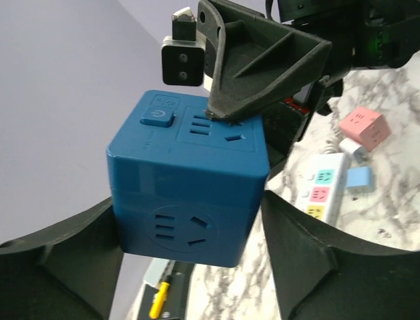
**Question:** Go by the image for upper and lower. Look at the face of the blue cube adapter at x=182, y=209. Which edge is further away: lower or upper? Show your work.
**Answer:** Normal (right, down, forward): (-0.08, 0.58, -0.81)
Result: the lower edge

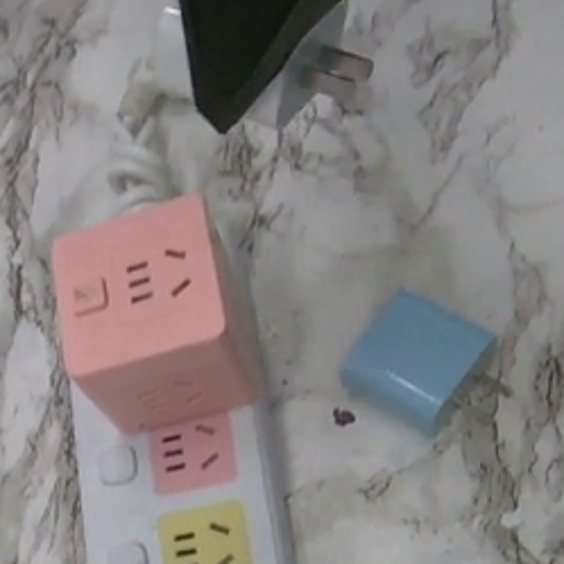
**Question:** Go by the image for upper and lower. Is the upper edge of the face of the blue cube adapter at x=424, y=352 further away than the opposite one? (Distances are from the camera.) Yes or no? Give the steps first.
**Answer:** Normal (right, down, forward): (-0.18, -0.45, -0.88)
Result: yes

